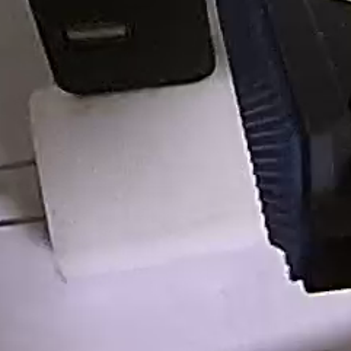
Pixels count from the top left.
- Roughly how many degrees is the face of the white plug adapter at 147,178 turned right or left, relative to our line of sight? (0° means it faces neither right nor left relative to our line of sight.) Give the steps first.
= Normal (right, down, forward): [-0.08, 0.05, -1.00]
Result: Left by 6°.
